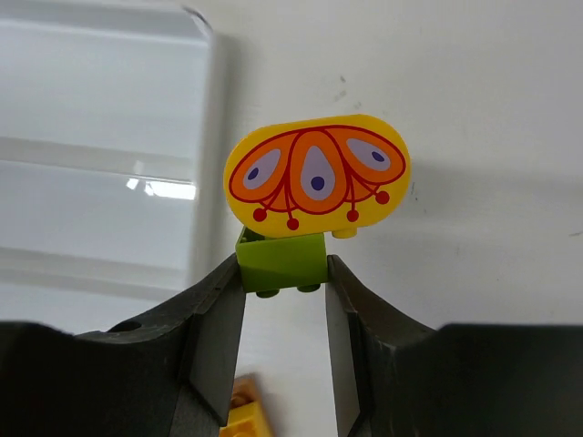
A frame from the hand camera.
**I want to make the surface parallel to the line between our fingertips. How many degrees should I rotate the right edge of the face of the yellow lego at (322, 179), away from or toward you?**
turn it toward me by 1 degree

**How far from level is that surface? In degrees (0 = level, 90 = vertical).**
9 degrees

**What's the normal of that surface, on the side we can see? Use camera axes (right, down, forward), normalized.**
x=-0.01, y=0.22, z=-0.98

